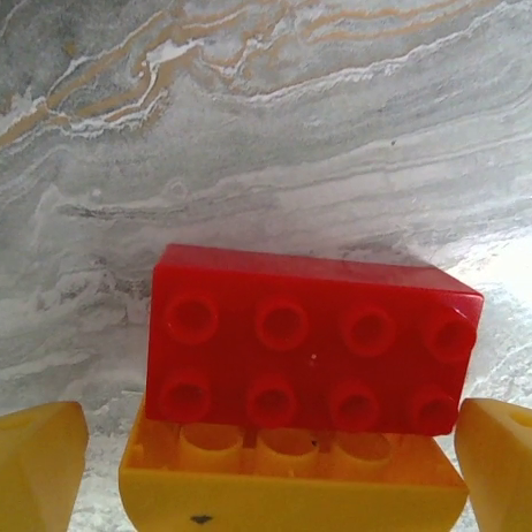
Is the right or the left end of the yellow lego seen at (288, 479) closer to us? Left
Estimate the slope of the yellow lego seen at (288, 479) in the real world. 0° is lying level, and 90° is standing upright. 2°
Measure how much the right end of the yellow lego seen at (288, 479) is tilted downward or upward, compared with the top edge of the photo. Down by 4°
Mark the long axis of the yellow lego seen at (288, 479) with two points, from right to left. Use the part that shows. (467, 491) and (119, 467)
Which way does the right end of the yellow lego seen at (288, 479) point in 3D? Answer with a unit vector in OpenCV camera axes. x=0.99, y=0.11, z=0.08
